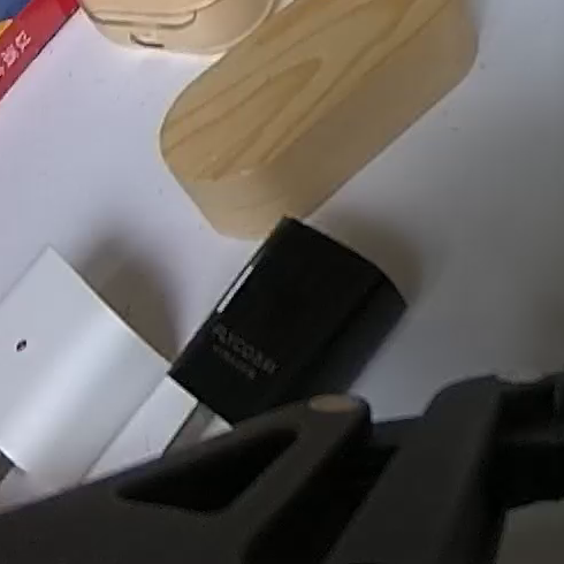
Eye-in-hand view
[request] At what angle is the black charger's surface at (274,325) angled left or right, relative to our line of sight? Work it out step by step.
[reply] Normal (right, down, forward): [-0.35, -0.50, -0.79]
Result: left by 24 deg
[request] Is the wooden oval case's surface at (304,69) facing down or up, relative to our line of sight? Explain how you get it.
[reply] Normal (right, down, forward): [-0.40, -0.50, -0.77]
Result: up
